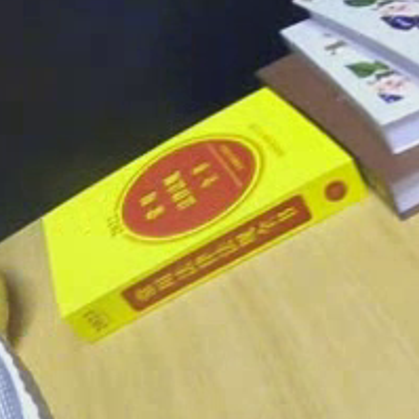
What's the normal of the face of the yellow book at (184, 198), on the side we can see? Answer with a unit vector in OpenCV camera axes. (-0.45, -0.71, -0.54)
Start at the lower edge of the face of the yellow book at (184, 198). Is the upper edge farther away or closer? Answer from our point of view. farther away
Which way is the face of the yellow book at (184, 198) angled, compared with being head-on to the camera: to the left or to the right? to the left
